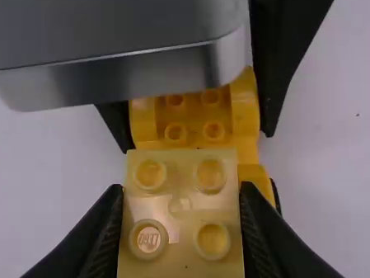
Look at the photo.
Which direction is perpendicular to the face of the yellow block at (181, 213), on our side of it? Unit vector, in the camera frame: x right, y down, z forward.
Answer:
(-0.01, -0.32, -0.95)
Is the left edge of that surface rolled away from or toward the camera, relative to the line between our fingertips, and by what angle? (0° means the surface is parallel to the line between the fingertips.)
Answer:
Away by 1 degree
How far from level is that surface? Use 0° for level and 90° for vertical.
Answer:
2 degrees
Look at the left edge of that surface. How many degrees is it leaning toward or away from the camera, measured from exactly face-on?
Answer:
Away by 1 degree
